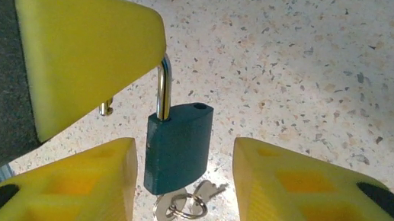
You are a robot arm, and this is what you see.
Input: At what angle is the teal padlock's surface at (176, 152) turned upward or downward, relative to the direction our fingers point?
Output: 14° up.
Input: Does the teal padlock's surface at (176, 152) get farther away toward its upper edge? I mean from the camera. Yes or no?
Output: No.
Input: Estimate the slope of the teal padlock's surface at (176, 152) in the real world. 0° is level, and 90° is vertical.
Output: 53°.
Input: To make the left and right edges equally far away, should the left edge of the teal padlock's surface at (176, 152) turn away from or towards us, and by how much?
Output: Turn it 19° away from us.
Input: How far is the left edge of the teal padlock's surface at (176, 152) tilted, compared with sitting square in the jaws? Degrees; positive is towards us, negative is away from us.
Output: 17
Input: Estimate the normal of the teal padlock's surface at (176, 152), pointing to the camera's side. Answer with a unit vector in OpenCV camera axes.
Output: (0.33, 0.40, -0.85)
